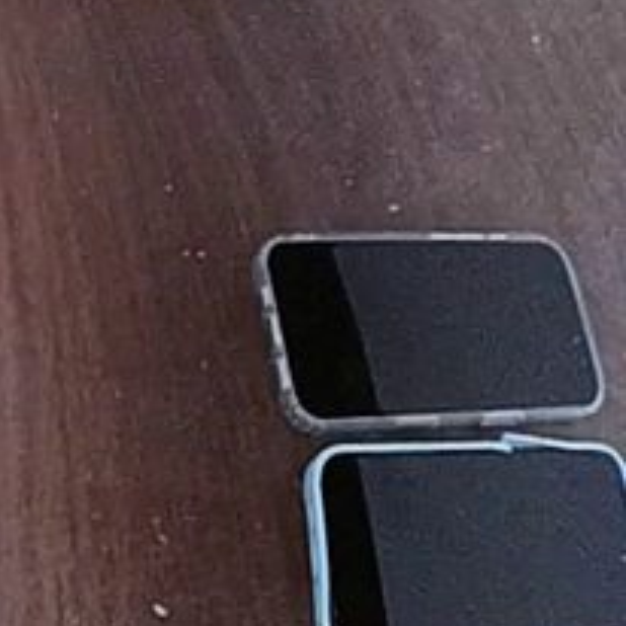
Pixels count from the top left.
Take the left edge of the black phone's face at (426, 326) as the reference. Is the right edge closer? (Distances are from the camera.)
nope

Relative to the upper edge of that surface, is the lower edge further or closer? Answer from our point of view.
closer

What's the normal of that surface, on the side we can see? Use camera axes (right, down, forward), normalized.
x=0.38, y=-0.40, z=-0.84

